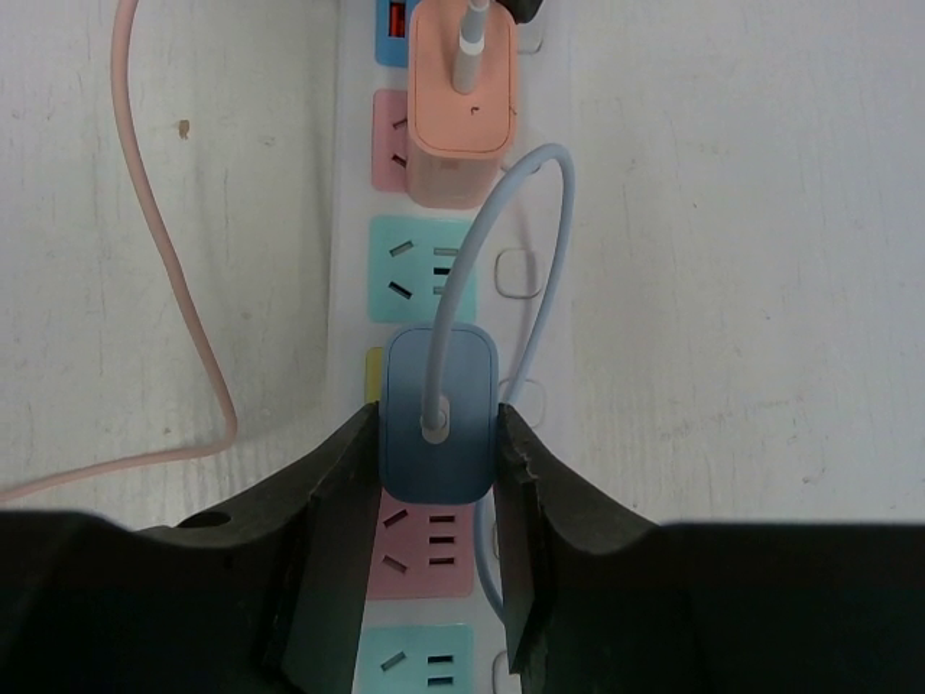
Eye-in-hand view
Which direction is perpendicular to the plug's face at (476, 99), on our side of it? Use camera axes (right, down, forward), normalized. [0.11, -0.05, -0.99]
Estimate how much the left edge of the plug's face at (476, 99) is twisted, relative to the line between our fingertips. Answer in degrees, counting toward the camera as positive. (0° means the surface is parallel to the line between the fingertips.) 6
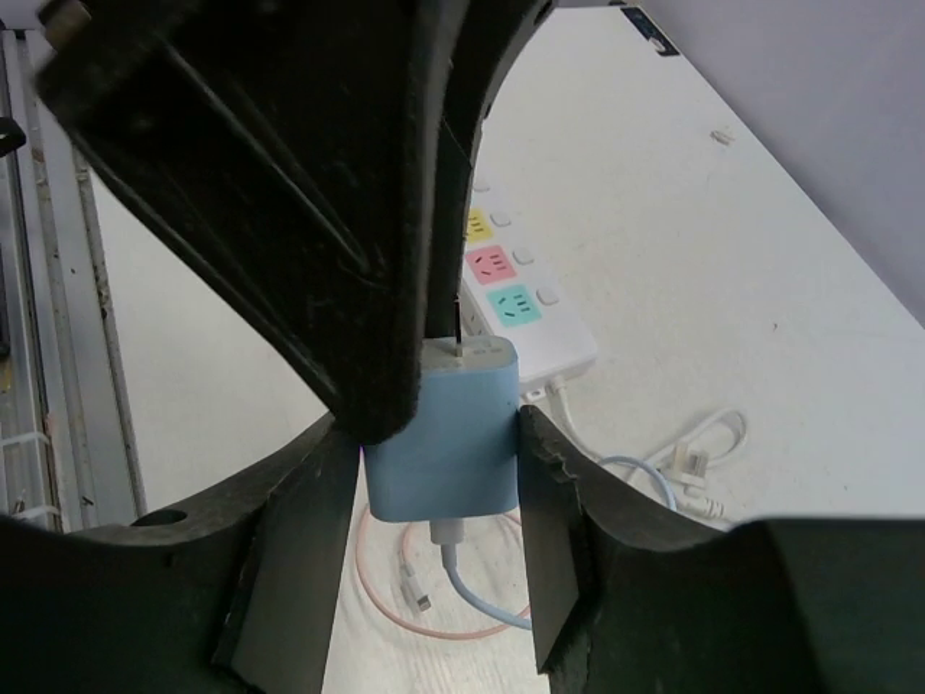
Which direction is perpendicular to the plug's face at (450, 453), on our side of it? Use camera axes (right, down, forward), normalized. [0.05, 0.25, -0.97]
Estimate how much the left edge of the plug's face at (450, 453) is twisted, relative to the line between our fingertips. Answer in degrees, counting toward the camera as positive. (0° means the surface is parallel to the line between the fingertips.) 3
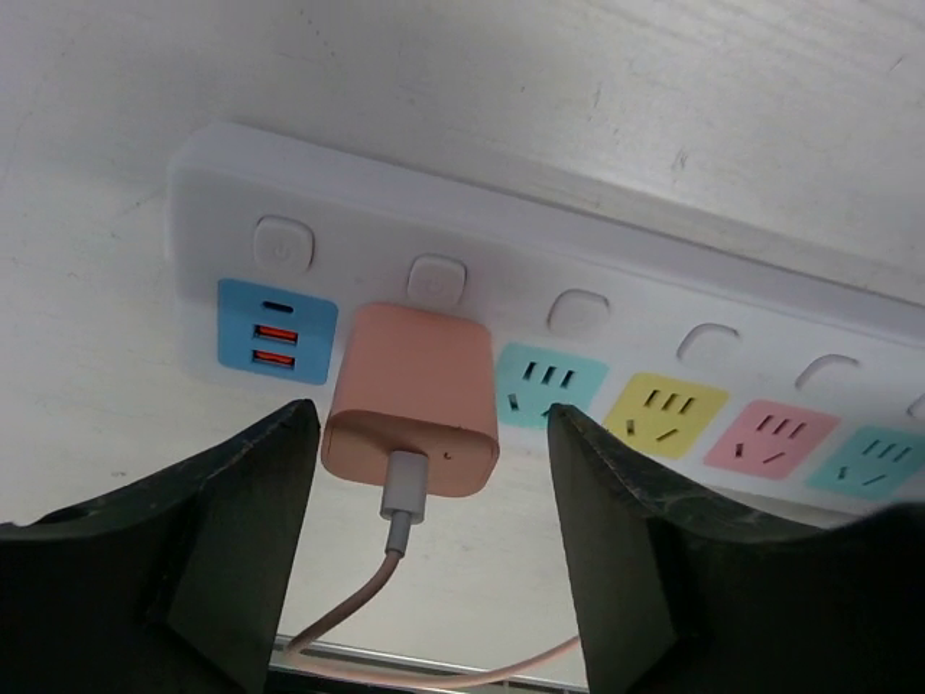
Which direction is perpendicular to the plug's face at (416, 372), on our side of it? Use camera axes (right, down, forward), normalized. [0.23, -0.72, -0.65]
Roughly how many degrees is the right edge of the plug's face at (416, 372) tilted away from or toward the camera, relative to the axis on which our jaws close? away by 13°
